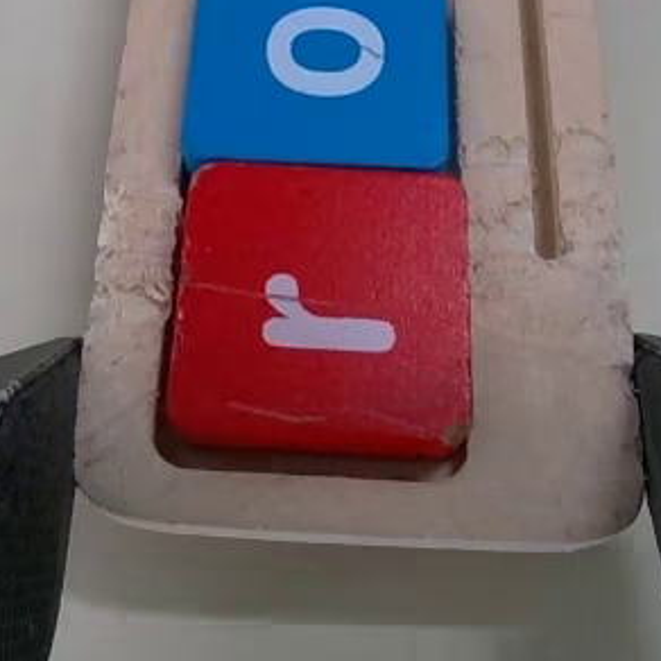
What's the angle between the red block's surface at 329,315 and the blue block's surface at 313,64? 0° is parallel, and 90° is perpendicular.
0 degrees
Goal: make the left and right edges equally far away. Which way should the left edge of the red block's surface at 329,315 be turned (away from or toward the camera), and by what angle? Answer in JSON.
{"turn": "away", "degrees": 3}
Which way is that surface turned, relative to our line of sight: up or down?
up
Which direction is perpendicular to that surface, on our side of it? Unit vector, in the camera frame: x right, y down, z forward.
x=0.05, y=-0.33, z=-0.94
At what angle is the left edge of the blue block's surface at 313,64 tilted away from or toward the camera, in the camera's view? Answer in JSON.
{"direction": "toward", "degrees": 1}
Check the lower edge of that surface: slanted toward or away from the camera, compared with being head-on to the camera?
toward
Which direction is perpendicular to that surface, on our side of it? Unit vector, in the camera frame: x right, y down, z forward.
x=0.04, y=-0.33, z=-0.94
